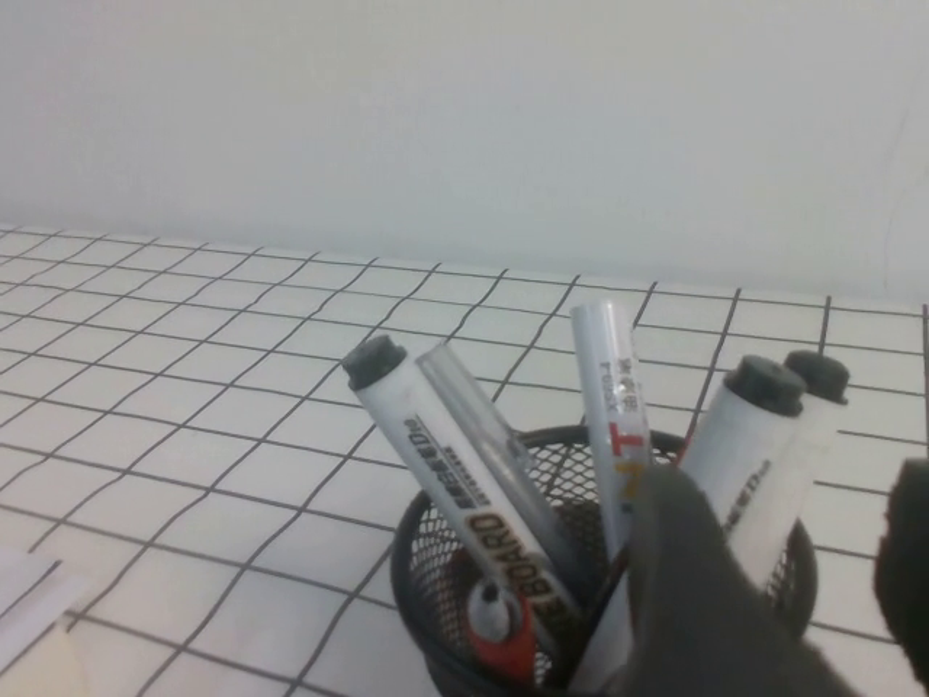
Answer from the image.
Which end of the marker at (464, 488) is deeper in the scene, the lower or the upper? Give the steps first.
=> Ends: upper (360, 344); lower (575, 642)
Axis, lower to upper (right, down, forward): x=-0.55, y=-0.80, z=-0.26
Result: The lower end.
